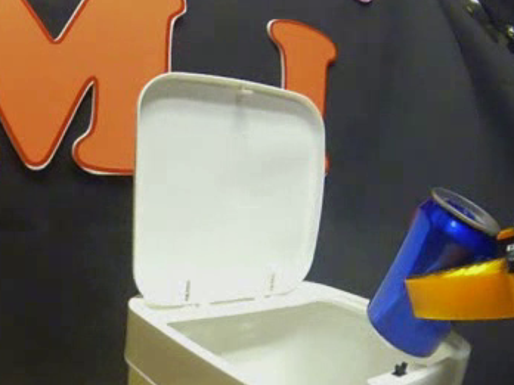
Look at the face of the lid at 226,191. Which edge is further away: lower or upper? the lower edge
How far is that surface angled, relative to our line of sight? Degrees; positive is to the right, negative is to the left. 36
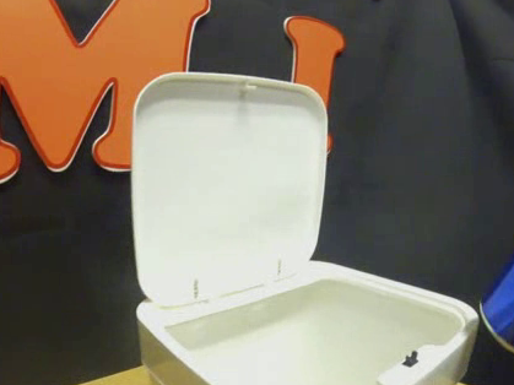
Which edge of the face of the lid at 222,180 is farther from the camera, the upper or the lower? the lower edge
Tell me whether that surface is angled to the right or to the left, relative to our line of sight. to the right
